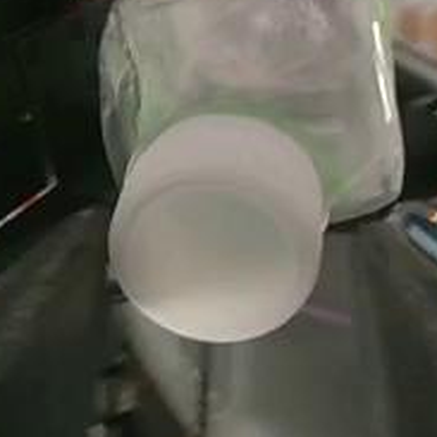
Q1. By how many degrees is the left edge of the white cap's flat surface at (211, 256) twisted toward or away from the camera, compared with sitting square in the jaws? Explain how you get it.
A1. Normal (right, down, forward): (-0.09, 0.45, -0.89)
Line between the fingertips: (1.00, 0.01, -0.03)
Result: Away by 4 degrees.

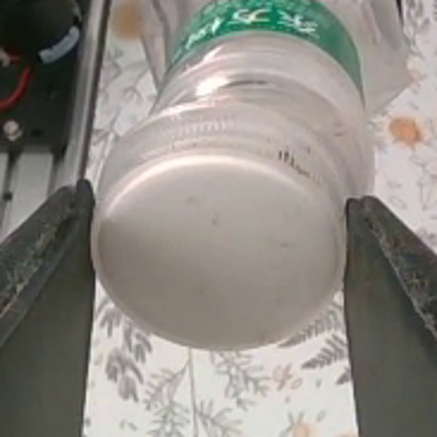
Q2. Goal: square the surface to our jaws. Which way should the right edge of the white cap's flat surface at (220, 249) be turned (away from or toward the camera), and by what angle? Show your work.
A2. Normal (right, down, forward): (-0.05, 0.55, -0.83)
Line between the fingertips: (1.00, 0.01, -0.02)
Result: Turn it away from the camera by 2 degrees.

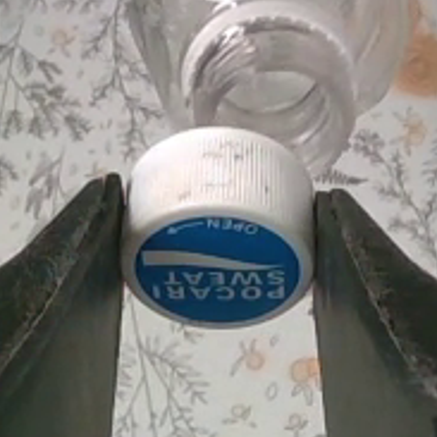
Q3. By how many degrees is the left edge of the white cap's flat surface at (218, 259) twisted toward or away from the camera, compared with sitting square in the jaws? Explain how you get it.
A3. Normal (right, down, forward): (-0.03, 0.68, -0.74)
Line between the fingertips: (1.00, 0.01, -0.02)
Result: Away by 1 degree.

